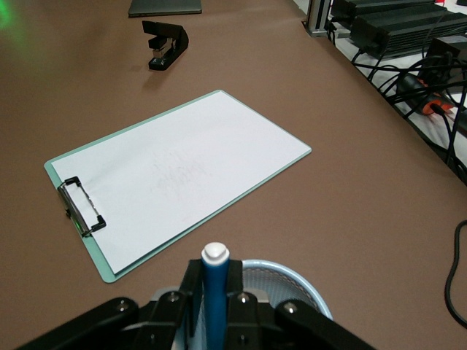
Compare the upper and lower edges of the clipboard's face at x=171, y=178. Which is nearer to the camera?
Lower
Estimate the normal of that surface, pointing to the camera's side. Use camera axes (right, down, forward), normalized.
(0.00, -0.70, -0.72)
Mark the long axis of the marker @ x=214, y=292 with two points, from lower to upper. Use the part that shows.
x=214, y=349 and x=214, y=242
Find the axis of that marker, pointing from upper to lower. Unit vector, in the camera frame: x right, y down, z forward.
(-0.01, 0.99, 0.13)
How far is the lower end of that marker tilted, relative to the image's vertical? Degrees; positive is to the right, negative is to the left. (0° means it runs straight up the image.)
0
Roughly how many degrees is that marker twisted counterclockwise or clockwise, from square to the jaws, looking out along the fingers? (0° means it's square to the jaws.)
CW by 1 deg
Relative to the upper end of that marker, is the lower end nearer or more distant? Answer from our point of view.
More distant
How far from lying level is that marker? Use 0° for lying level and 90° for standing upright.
51 deg
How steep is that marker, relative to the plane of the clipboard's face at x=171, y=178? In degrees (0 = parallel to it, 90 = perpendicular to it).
52 deg
